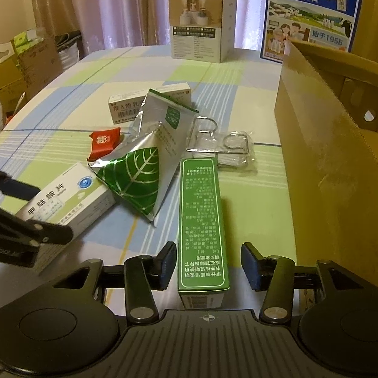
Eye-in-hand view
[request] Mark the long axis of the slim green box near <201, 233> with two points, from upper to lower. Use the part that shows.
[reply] <197, 158> and <206, 308>
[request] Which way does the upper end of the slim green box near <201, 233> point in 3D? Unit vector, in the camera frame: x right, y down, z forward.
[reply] [0.00, -0.67, 0.74]
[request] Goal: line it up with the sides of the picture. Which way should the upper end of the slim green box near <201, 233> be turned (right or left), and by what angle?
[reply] Turn it right by 3°.
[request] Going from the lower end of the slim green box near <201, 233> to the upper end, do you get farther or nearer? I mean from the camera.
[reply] Farther.
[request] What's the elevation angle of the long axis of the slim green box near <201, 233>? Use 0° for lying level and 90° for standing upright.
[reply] 8°.
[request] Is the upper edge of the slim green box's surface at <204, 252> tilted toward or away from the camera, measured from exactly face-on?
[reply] Away.
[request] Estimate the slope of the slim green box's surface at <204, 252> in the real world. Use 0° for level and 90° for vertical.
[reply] 3°.
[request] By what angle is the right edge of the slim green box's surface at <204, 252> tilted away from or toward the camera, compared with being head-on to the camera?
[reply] Toward by 2°.
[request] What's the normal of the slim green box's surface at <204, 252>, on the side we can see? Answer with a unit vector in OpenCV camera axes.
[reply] [-0.08, -0.67, -0.74]
